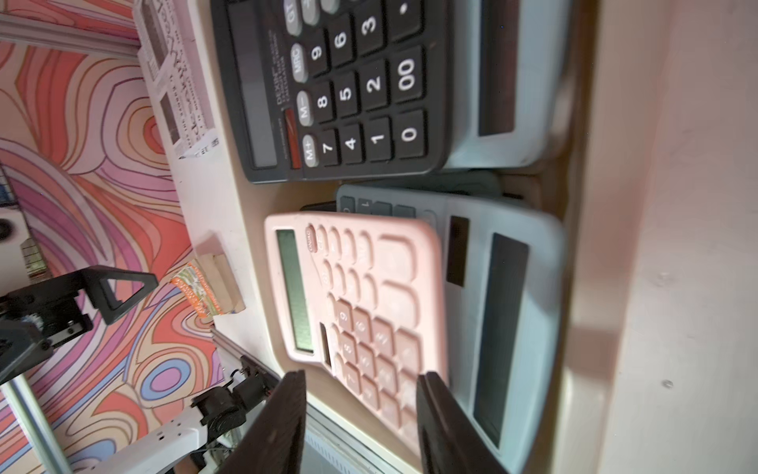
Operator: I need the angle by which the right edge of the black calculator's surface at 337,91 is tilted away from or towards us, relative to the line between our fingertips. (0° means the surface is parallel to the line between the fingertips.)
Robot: towards by 36 degrees
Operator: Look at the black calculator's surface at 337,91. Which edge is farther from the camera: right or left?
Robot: left
